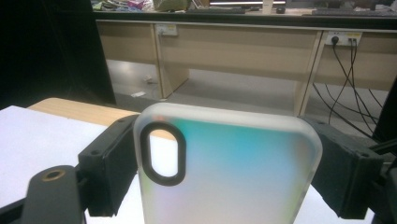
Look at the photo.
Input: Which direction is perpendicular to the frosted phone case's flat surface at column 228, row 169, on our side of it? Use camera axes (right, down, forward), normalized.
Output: [-0.11, 0.40, -0.91]
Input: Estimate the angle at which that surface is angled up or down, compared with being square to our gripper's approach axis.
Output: 6 deg down
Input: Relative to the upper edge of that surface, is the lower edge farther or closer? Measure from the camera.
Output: Farther
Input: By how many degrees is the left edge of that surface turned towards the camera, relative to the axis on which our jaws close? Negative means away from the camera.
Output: -6
